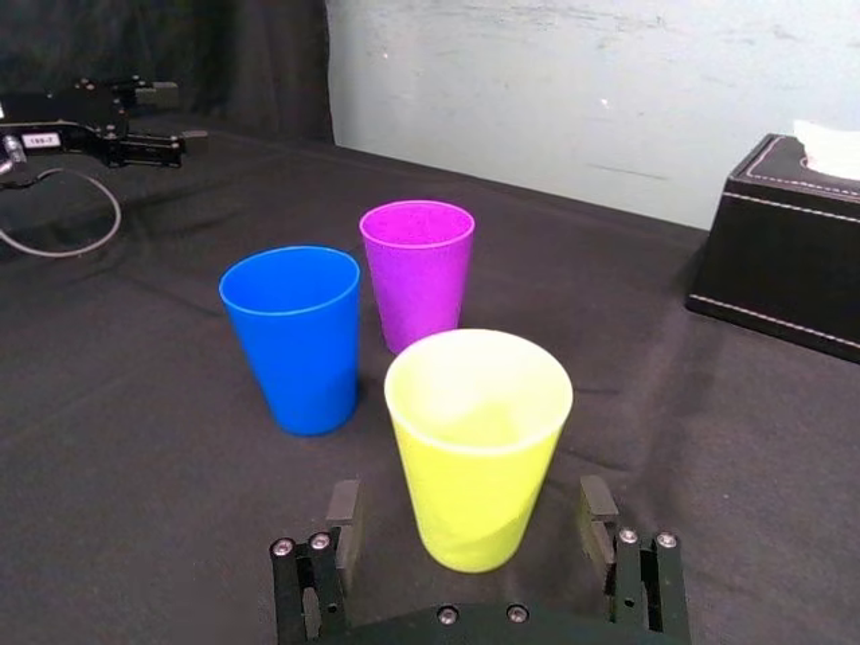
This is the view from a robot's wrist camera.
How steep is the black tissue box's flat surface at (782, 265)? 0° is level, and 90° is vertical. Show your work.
Normal (right, down, forward): [-0.62, 0.45, -0.64]
Up: [-0.01, -0.83, -0.56]
Result: 89°
